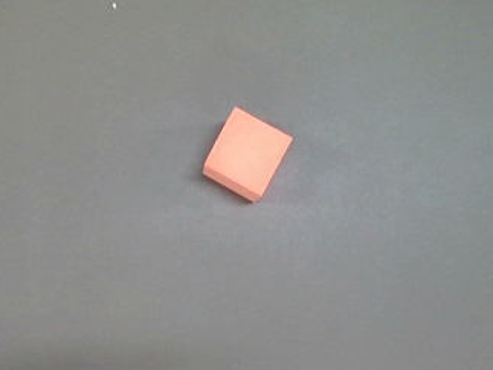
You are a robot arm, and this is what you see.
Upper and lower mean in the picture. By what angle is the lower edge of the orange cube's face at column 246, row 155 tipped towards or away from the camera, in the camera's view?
8 degrees towards
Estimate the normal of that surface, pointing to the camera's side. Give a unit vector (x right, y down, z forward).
[0.06, -0.09, -0.99]
